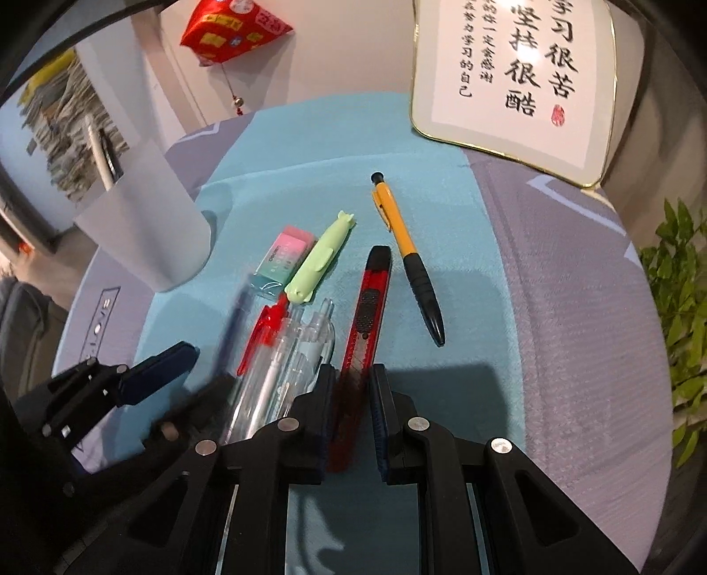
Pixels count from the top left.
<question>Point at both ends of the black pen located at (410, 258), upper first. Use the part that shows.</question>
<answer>(372, 173) and (443, 345)</answer>
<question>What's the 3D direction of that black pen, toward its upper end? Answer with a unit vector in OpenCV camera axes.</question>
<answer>x=-0.21, y=-0.83, z=0.52</answer>
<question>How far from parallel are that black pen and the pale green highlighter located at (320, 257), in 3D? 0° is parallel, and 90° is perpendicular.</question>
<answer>39 degrees.</answer>
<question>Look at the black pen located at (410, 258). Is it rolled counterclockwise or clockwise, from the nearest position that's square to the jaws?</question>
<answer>Counterclockwise.</answer>
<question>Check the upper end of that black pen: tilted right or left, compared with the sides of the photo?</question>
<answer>Left.</answer>
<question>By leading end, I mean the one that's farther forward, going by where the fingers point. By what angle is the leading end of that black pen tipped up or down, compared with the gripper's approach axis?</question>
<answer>46 degrees up.</answer>
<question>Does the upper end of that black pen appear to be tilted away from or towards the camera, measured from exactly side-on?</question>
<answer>Away.</answer>
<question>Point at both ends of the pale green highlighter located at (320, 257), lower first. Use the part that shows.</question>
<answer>(292, 302) and (350, 212)</answer>
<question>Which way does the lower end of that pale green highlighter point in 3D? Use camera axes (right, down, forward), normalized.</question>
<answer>x=-0.45, y=0.80, z=-0.39</answer>
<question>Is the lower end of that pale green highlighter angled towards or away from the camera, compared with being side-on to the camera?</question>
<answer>Towards.</answer>
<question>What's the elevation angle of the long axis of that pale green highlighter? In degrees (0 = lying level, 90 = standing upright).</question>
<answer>0 degrees.</answer>
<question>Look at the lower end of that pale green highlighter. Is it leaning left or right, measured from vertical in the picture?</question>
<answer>Left.</answer>
